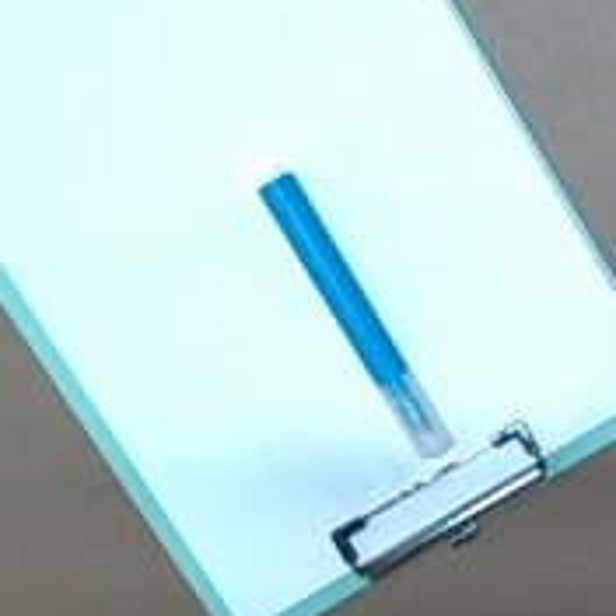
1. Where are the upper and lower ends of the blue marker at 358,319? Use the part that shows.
272,178 and 441,454
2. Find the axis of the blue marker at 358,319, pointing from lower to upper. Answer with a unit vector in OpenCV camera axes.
x=-0.52, y=-0.85, z=-0.07
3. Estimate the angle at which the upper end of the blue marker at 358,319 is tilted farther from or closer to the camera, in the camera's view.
Closer by 5°
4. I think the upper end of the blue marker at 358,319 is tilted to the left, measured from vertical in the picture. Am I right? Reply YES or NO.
YES
